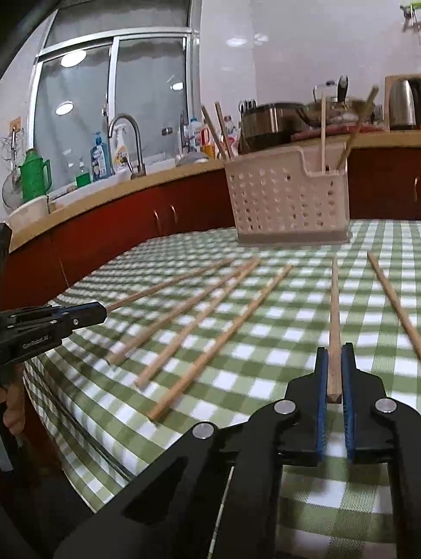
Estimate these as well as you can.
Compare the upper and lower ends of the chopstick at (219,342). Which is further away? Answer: Upper.
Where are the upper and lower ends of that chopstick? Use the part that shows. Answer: (291,266) and (152,421)
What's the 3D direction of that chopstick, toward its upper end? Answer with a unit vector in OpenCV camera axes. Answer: x=0.61, y=-0.43, z=0.67
